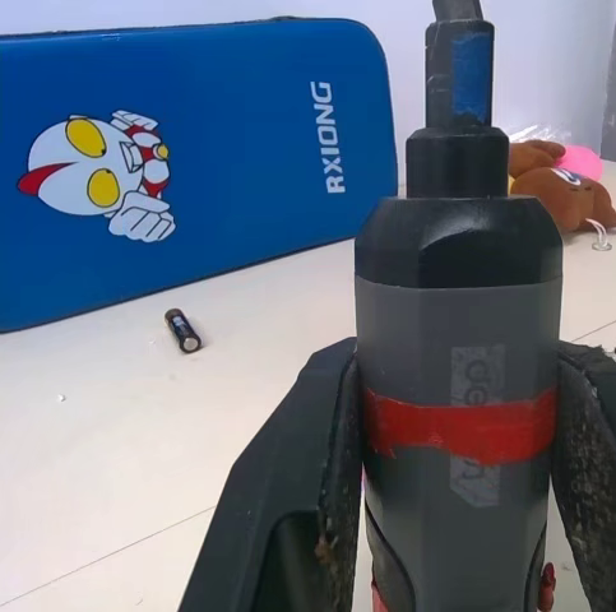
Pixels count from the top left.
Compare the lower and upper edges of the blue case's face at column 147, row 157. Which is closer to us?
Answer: The upper edge
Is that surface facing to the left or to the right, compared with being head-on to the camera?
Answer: To the right
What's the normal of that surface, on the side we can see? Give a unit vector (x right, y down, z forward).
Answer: (0.40, 0.38, -0.83)
